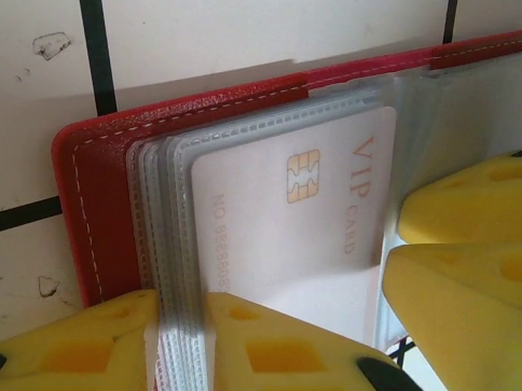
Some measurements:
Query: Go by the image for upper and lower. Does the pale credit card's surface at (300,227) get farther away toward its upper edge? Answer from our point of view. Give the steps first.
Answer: Normal (right, down, forward): [0.59, 0.36, -0.73]
Result: No.
